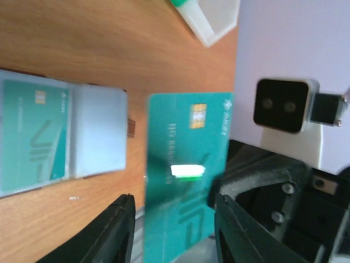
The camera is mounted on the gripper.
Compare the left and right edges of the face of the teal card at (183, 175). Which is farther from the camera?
The right edge.
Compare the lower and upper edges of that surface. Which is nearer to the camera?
The upper edge.
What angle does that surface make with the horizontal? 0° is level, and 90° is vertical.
20 deg.
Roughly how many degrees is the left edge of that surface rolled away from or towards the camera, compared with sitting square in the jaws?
Towards the camera by 40 deg.
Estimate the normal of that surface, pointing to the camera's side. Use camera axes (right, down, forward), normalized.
x=0.63, y=0.23, z=-0.74
